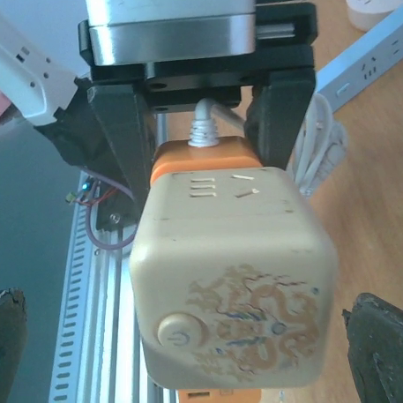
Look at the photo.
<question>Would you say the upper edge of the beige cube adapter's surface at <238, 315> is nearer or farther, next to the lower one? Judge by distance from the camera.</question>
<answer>Nearer.</answer>
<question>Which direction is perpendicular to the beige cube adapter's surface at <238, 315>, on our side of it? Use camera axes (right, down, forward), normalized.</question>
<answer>[0.02, 0.41, -0.91]</answer>
